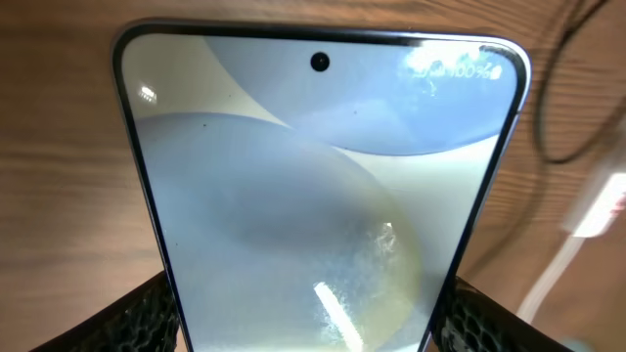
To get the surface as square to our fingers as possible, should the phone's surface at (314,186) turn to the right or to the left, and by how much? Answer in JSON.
{"turn": "right", "degrees": 1}
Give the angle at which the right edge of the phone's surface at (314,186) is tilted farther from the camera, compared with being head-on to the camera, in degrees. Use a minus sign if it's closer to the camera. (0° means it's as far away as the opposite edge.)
-1
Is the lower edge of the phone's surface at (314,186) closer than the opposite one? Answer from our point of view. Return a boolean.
false
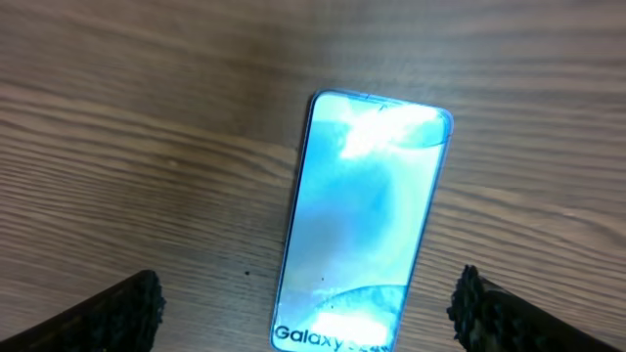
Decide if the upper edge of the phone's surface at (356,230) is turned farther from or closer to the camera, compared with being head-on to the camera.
closer
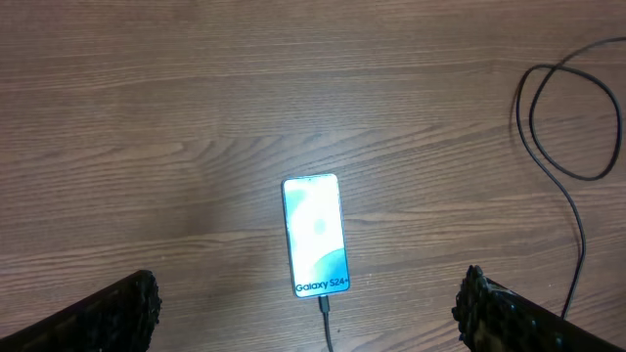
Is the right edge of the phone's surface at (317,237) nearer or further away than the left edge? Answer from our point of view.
further away
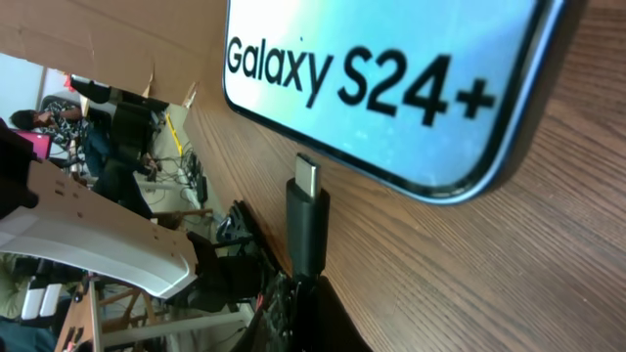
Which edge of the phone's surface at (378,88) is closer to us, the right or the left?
the right edge
